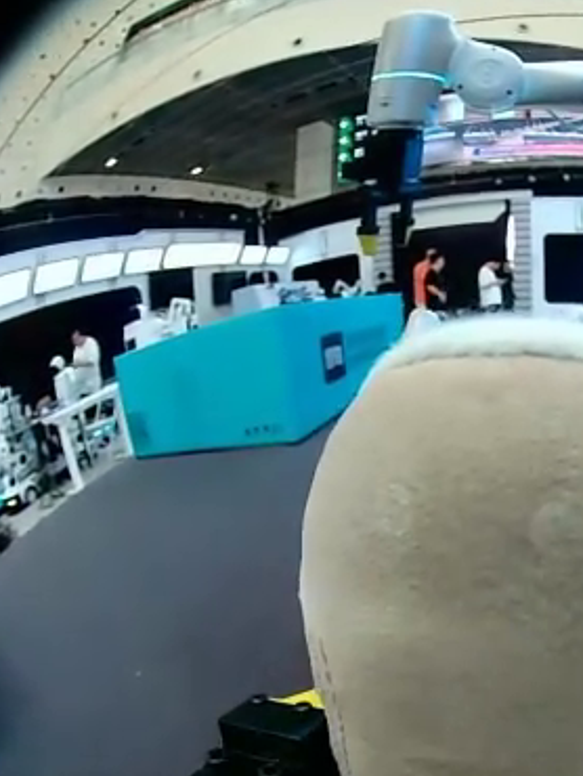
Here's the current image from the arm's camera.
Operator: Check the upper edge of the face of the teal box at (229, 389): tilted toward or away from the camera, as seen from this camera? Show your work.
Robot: Normal (right, down, forward): x=-0.51, y=0.25, z=-0.82
Result: toward
